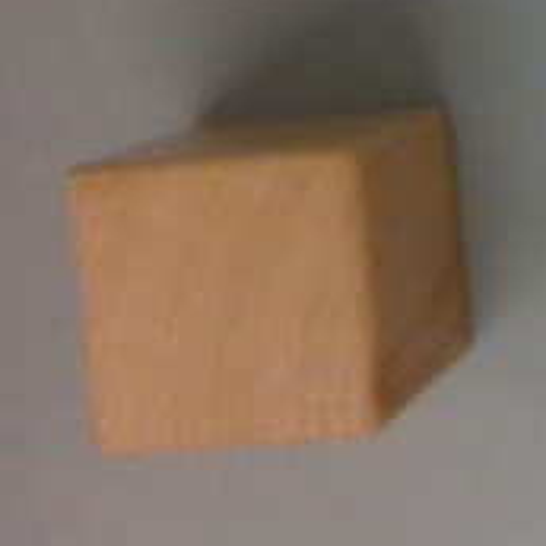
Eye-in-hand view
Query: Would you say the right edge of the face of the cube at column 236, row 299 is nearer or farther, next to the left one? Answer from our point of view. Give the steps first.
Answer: Normal (right, down, forward): x=-0.39, y=0.20, z=-0.90
Result: Nearer
